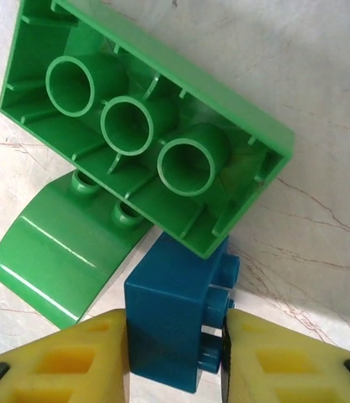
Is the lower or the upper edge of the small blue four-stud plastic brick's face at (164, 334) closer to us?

Upper.

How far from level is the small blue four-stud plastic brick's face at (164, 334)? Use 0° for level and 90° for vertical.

5°.

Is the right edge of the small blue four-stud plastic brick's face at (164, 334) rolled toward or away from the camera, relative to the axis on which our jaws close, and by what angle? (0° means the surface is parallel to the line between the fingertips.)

16° toward.

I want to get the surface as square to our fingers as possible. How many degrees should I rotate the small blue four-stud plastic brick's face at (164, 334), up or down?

Turn it 2° down.

